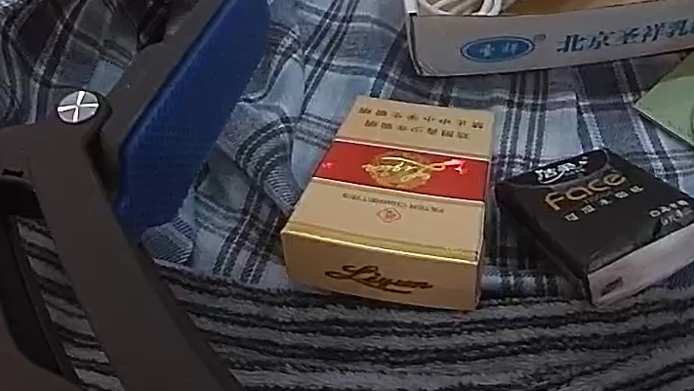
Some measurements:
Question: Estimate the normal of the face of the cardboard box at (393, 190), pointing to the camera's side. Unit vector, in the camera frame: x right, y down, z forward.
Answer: (-0.02, -0.77, -0.64)

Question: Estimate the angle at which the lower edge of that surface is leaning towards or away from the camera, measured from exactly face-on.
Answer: Towards the camera by 51 deg

